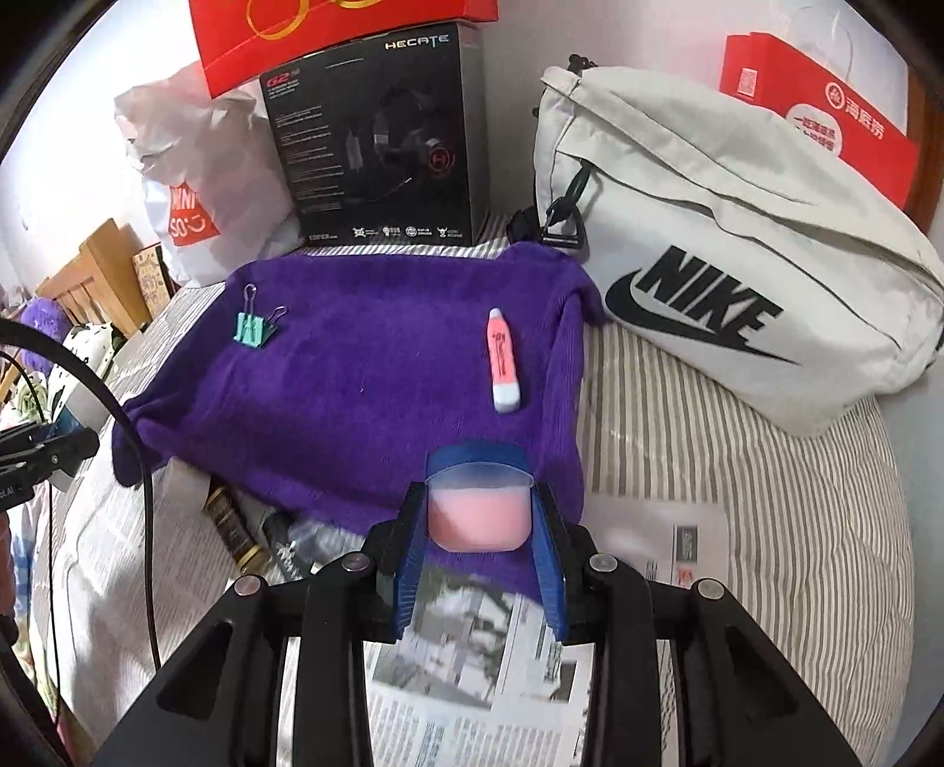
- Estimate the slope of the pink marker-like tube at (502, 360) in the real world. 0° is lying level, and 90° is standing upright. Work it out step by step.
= Ends: lower (508, 413); upper (495, 308)
Axis, upper to lower (right, down, forward): (0.04, 0.77, -0.63)
Up: (-0.05, -0.62, -0.78)
Result: 1 degree
